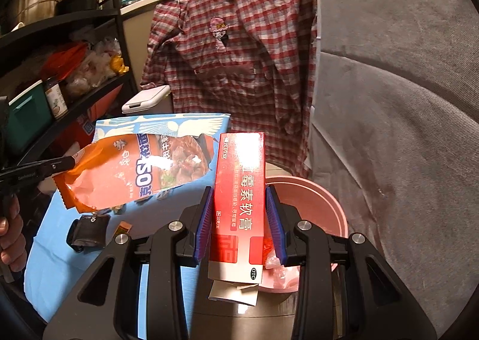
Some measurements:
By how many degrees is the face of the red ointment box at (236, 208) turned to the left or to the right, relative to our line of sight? To the left by 9 degrees
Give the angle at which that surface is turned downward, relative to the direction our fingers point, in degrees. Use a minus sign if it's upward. -44
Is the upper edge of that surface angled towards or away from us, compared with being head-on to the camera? Away from us
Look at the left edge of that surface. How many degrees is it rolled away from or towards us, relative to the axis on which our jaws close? Away from us by 8 degrees
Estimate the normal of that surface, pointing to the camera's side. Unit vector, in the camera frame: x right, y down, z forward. [-0.13, -0.38, -0.92]
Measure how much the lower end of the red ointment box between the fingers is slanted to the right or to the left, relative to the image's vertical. To the left by 3 degrees
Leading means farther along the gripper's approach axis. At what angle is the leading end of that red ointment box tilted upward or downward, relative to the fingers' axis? Upward by 46 degrees
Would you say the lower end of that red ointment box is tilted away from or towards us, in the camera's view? Towards us
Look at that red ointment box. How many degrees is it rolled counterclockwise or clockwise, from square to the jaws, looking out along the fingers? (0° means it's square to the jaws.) Clockwise by 3 degrees
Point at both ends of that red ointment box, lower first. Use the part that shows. (235, 284) and (242, 131)
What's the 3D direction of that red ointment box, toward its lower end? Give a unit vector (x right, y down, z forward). [-0.04, 0.93, -0.37]
